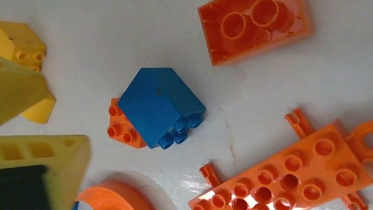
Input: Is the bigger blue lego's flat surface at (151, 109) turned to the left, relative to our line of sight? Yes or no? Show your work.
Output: Normal (right, down, forward): x=-0.52, y=0.09, z=-0.85
Result: Yes.
